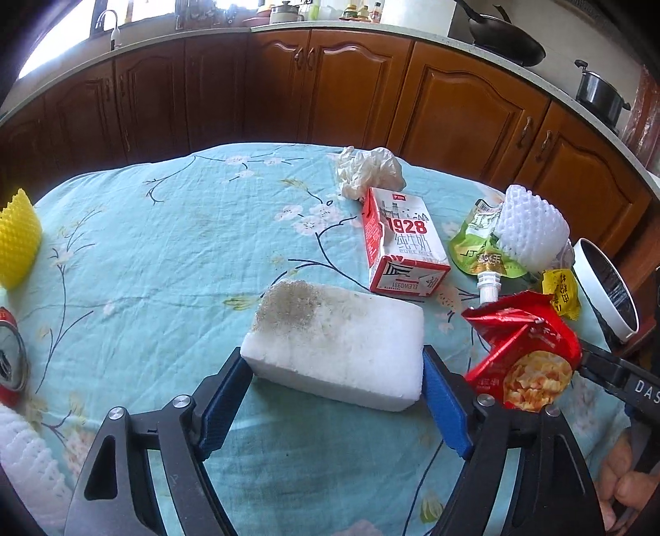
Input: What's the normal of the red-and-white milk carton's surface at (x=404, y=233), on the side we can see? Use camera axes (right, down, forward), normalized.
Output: x=0.11, y=-0.67, z=-0.74
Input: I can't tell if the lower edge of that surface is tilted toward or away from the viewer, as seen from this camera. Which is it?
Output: toward the viewer
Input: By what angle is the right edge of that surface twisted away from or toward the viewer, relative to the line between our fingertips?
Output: away from the viewer by 5°
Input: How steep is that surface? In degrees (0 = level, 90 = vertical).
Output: 3°
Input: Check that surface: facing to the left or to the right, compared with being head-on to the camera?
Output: to the right
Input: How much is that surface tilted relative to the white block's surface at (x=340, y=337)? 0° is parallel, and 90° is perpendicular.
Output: 3°
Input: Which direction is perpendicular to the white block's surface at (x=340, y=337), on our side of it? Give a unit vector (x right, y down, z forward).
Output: x=0.07, y=-0.65, z=-0.76
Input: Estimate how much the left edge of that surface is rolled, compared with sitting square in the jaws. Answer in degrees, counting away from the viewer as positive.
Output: -3
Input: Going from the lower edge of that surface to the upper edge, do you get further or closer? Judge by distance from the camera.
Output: further
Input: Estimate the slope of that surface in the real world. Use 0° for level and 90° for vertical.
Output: 3°
